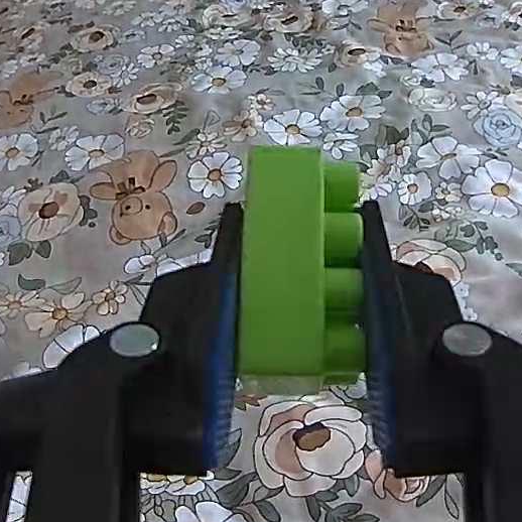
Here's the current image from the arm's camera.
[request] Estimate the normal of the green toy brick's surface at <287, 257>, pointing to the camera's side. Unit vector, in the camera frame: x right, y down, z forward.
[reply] (0.01, -0.29, -0.96)
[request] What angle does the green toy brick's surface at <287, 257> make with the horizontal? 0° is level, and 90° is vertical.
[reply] 25 degrees.
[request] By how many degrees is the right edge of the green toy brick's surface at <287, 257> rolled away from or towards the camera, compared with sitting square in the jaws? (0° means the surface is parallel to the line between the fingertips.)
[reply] 4 degrees away.
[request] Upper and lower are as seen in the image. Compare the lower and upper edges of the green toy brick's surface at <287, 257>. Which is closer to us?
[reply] Lower.
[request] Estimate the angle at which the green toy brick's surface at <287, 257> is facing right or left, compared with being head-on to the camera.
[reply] 3 degrees right.
